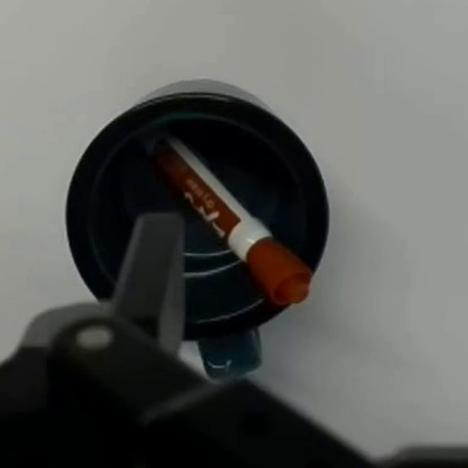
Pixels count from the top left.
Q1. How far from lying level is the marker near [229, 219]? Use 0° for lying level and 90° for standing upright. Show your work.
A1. Ends: lower [304, 299]; upper [155, 140]
Axis, upper to lower (right, down, forward): (0.57, 0.61, -0.55)
Up: (0.01, 0.27, -0.96)
Result: 45°

